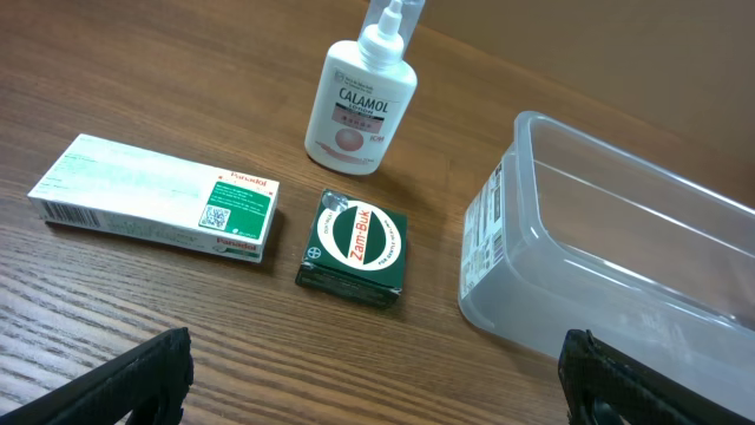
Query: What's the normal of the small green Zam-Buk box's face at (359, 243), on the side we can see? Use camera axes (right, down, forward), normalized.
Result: (0.33, -0.63, -0.70)
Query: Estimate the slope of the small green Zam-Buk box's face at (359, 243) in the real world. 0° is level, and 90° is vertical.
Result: 2°
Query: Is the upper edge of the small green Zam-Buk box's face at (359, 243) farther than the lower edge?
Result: Yes
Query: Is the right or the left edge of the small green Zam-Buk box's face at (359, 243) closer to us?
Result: The left edge
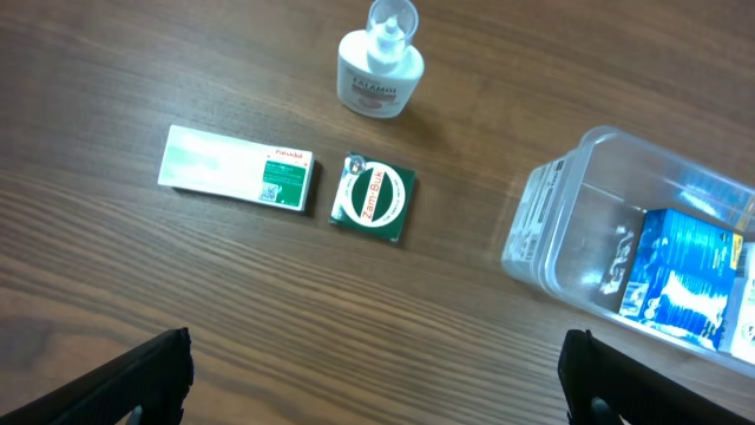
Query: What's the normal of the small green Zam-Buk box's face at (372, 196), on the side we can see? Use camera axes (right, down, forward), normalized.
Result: (0.14, -0.13, -0.98)
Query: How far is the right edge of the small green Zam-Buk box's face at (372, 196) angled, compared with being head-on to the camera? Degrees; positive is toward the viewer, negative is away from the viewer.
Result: -7
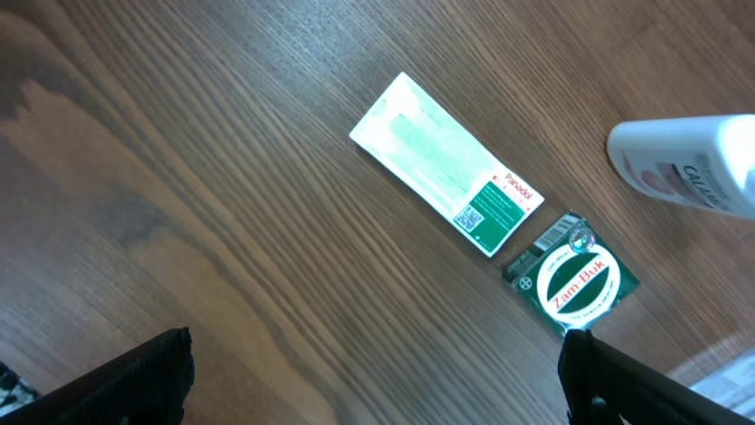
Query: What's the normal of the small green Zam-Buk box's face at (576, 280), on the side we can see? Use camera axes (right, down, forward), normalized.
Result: (0.03, 0.14, -0.99)
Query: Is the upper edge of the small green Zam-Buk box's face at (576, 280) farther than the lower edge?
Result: No
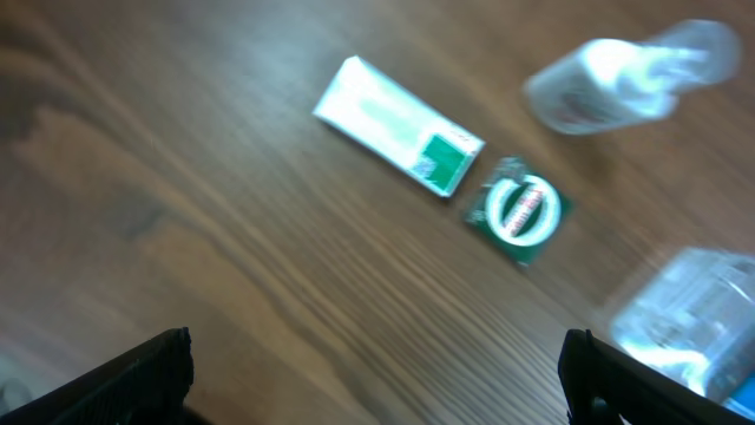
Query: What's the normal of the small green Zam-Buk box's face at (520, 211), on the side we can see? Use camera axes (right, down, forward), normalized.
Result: (0.07, 0.03, -1.00)
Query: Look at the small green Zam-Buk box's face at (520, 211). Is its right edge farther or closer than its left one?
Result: Farther
